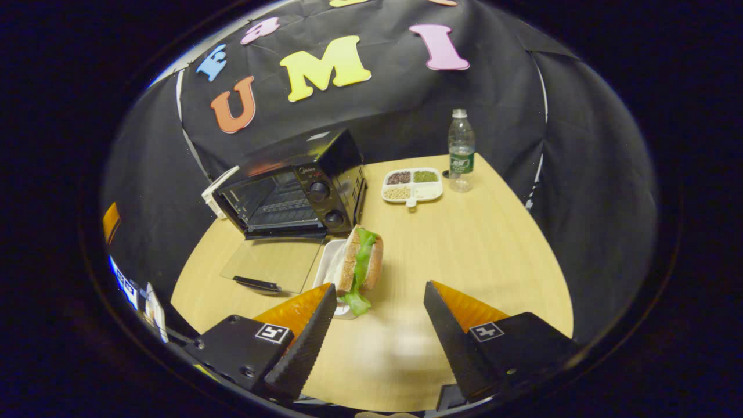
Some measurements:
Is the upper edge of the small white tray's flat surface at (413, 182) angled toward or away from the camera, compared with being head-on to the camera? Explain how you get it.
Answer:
Normal (right, down, forward): (-0.27, -0.70, -0.66)
Result: Away
